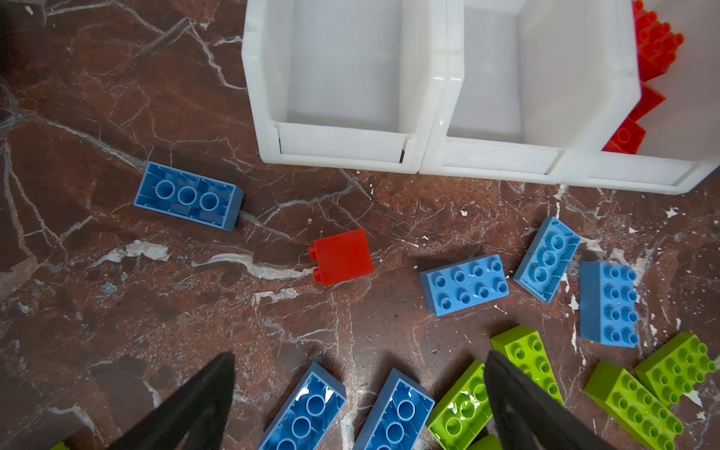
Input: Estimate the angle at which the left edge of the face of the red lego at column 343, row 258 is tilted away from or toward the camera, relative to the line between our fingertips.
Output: toward by 6°
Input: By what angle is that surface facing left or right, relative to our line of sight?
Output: right by 3°
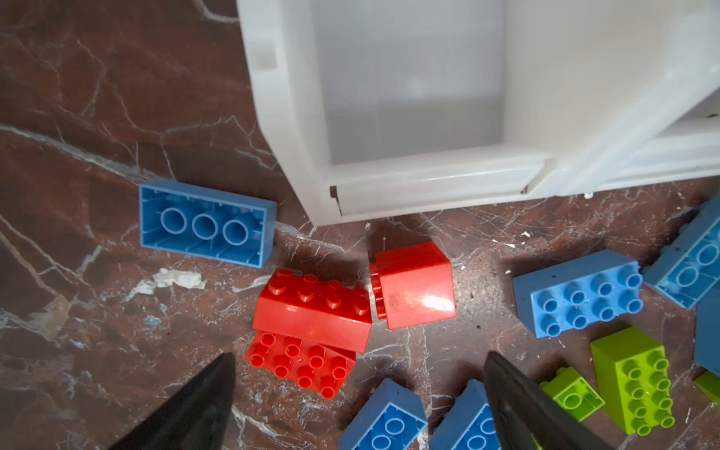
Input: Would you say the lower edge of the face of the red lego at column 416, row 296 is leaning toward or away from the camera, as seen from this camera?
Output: away
